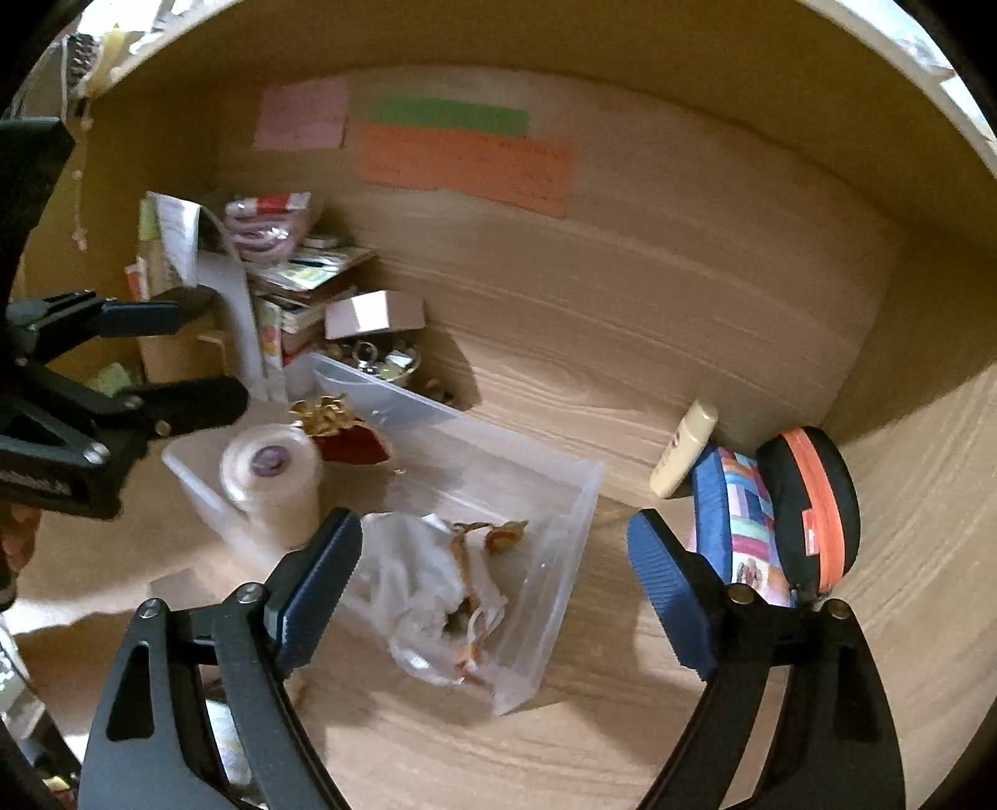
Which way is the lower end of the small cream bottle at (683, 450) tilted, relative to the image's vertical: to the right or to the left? left
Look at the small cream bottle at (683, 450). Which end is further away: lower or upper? lower
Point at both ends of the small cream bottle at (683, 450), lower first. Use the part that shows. (656, 496) and (708, 403)
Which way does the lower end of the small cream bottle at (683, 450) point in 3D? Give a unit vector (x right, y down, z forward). x=-0.17, y=0.82, z=0.55
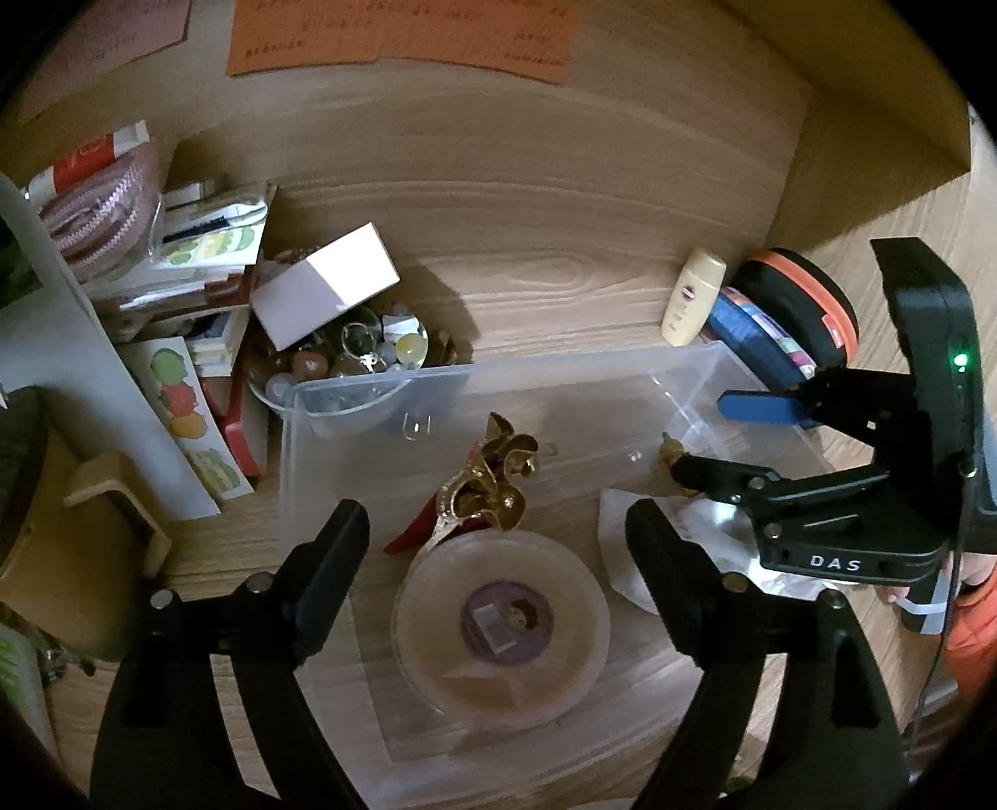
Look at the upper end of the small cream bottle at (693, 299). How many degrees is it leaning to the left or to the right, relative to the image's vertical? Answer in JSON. {"direction": "right", "degrees": 23}
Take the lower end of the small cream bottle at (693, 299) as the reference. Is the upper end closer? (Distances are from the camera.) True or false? true
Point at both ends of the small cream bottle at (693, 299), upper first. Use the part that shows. (711, 253) and (673, 345)
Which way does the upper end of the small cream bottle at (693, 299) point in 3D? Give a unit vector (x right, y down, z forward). x=0.13, y=-0.72, z=-0.69
